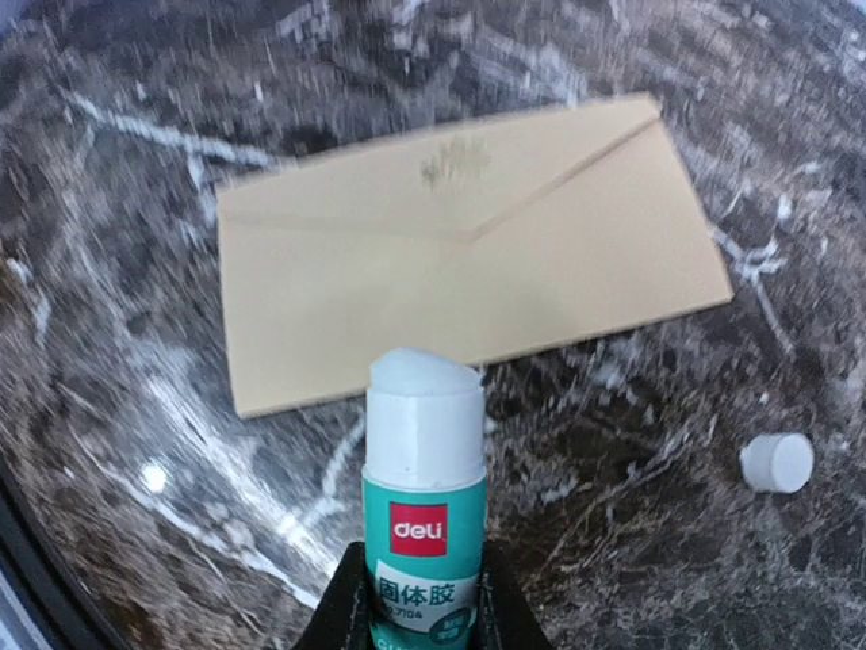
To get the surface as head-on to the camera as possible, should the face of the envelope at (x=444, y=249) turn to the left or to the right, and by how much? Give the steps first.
Normal (right, down, forward): [-0.05, -0.23, -0.97]
Result: Turn it 2° to the right
